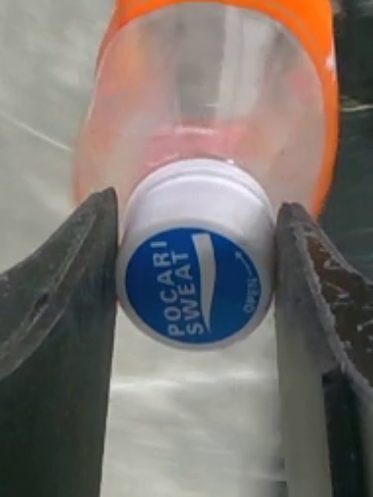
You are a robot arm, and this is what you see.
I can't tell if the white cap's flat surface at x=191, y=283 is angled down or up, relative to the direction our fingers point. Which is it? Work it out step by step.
Normal (right, down, forward): x=-0.10, y=0.43, z=-0.90
Fingers: x=0.05, y=-0.86, z=0.50
Result: Up
